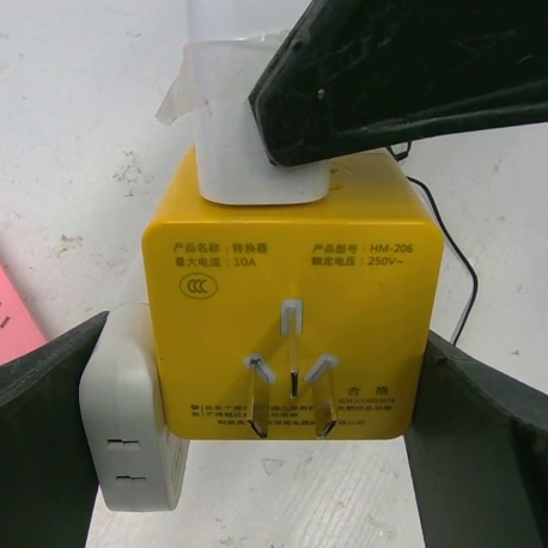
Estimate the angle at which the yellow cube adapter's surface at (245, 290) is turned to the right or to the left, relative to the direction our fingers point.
3° right.

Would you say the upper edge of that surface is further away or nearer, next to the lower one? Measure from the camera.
Nearer.

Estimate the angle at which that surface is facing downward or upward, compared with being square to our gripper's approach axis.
23° up.

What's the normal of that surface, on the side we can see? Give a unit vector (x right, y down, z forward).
[0.04, 0.48, -0.88]

